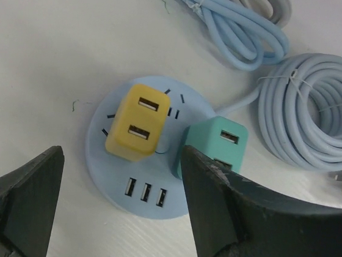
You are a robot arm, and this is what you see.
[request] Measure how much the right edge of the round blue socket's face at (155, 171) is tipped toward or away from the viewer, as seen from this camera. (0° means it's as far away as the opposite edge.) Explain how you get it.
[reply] Normal (right, down, forward): [0.31, -0.17, -0.94]
Result: away by 15°
